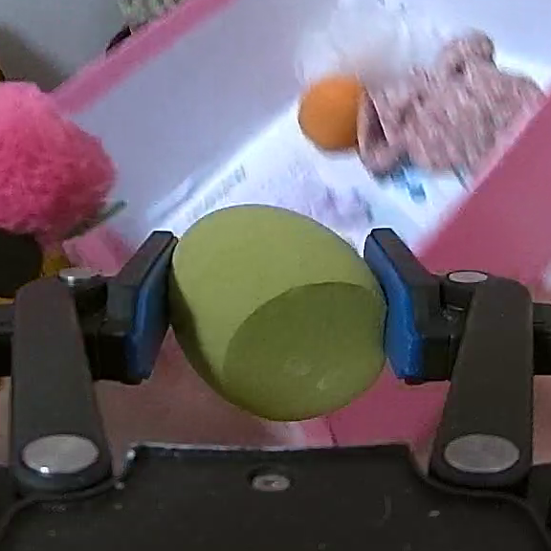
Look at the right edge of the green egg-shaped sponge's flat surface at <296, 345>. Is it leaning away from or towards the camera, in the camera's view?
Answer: Away
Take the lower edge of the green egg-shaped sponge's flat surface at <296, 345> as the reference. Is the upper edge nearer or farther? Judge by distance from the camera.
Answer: Nearer
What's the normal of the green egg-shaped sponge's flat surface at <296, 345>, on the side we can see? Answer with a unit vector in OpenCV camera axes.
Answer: x=0.28, y=0.43, z=-0.86
